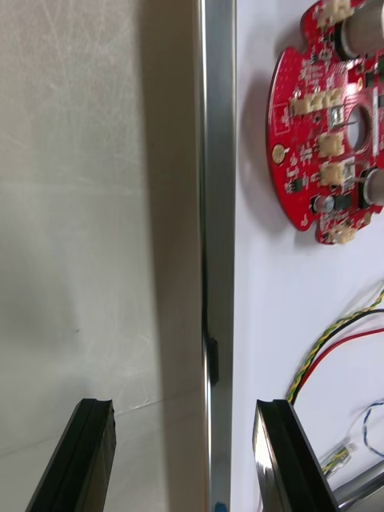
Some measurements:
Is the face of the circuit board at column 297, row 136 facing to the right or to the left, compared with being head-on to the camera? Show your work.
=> Normal (right, down, forward): (0.52, 0.23, -0.82)
Result: To the right
